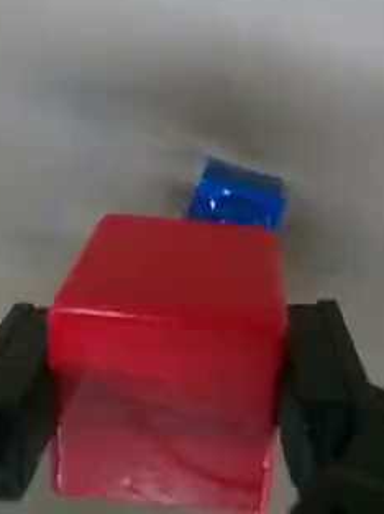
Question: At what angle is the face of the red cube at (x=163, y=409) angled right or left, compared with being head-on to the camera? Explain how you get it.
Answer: Normal (right, down, forward): [-0.08, 0.43, -0.90]
Result: 9 degrees left

